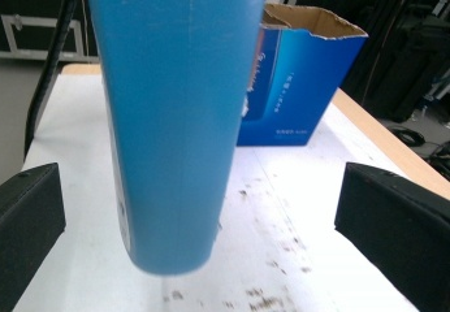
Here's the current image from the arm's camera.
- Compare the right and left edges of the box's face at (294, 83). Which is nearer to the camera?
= left
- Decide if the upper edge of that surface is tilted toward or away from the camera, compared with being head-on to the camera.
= toward
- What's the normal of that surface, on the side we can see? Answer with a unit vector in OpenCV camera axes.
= (0.24, 0.69, -0.69)
